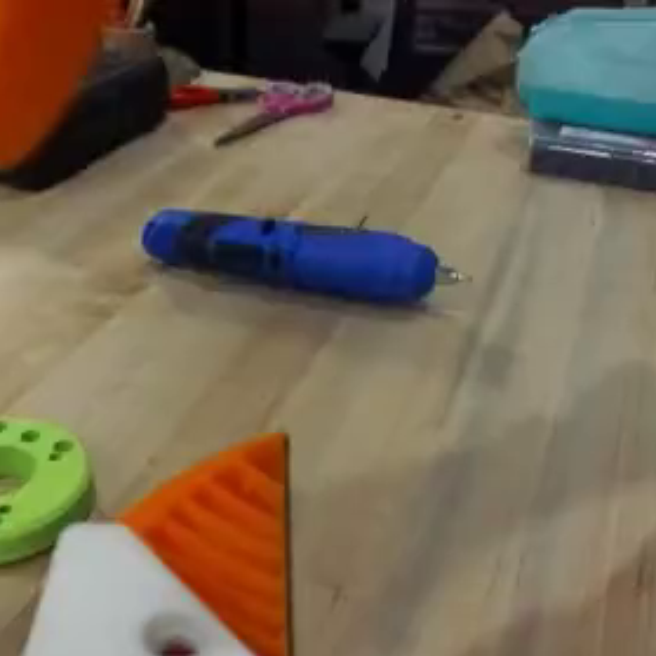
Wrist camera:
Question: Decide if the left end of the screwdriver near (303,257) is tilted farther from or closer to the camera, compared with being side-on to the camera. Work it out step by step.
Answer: Ends: left (142,231); right (463,282)
Axis, right to left (right, down, forward): (-0.95, -0.17, 0.24)
Result: Farther.

